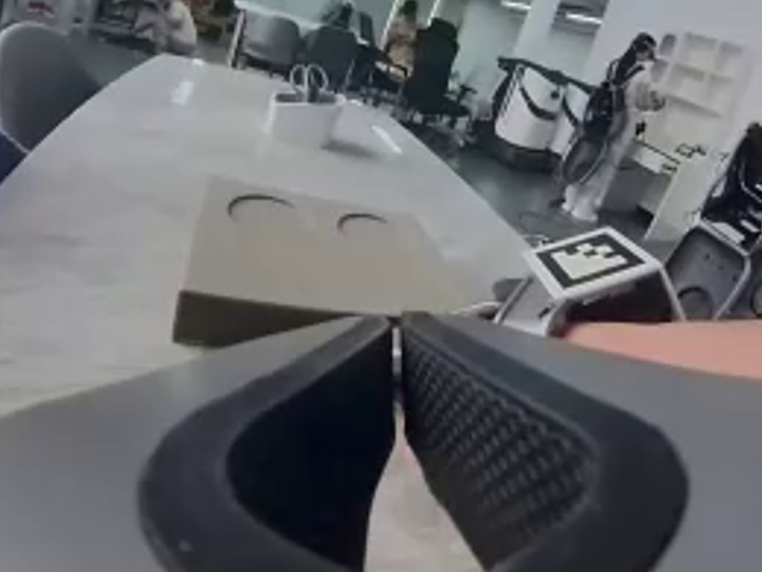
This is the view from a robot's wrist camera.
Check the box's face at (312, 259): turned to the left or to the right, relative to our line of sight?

to the right

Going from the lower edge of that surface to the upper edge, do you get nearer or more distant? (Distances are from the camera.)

more distant

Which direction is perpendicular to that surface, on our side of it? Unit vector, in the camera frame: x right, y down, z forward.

x=0.30, y=-0.78, z=-0.55

